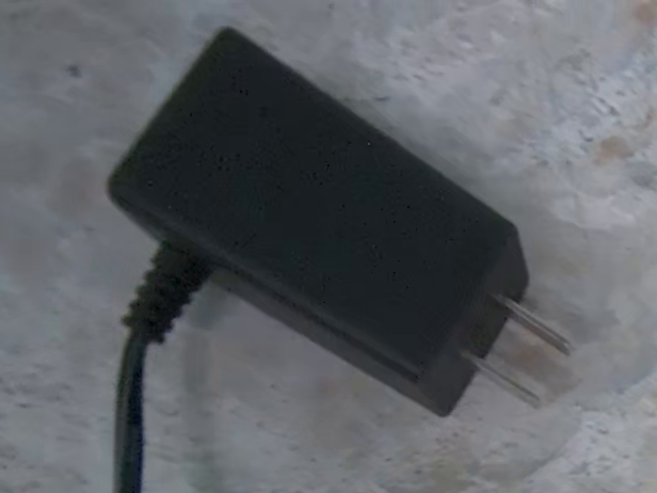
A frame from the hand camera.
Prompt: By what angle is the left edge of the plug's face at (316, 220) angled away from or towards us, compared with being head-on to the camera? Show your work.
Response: Normal (right, down, forward): (-0.26, -0.42, -0.87)
Result: Away by 17 deg

